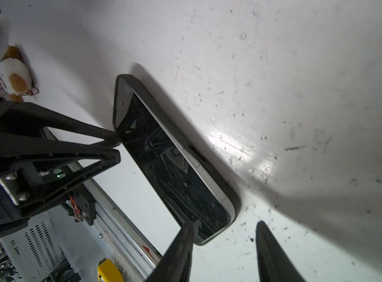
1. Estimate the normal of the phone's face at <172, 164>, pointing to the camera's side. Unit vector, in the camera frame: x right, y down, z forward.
(-0.67, 0.28, -0.69)
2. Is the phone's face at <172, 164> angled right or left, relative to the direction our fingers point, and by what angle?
left by 31 deg
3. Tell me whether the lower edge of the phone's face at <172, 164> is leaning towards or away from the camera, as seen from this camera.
away
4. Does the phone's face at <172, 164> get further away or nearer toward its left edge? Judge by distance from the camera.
further away
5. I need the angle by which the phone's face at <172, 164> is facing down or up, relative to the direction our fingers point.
up by 8 deg
